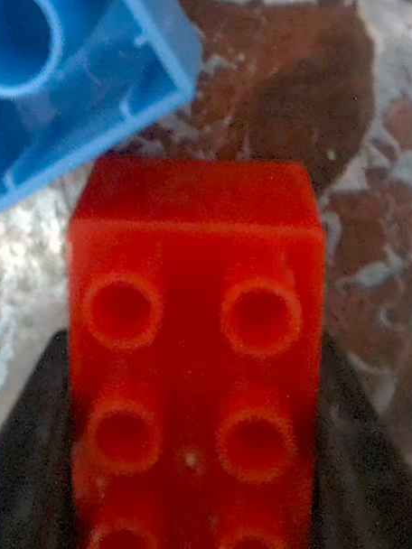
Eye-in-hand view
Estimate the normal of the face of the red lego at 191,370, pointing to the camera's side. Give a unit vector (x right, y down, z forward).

(-0.01, 0.45, -0.90)

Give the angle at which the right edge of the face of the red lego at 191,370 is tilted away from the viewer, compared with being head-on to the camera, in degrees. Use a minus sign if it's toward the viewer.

-2

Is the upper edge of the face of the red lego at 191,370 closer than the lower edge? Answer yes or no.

Yes.

